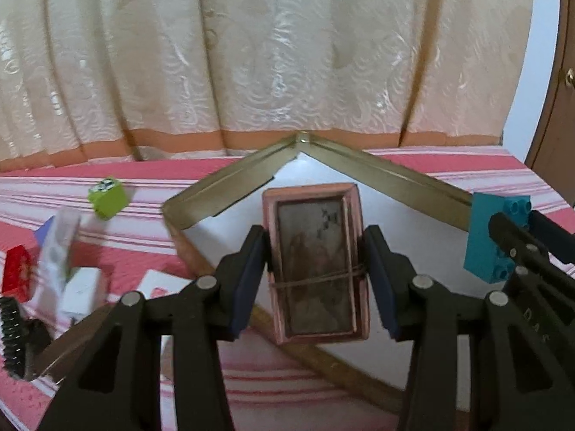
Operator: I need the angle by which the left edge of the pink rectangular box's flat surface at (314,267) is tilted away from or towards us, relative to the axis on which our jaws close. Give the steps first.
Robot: Normal (right, down, forward): (-0.13, -0.18, -0.98)
Line between the fingertips: (1.00, 0.01, -0.09)
Result: Away by 2°
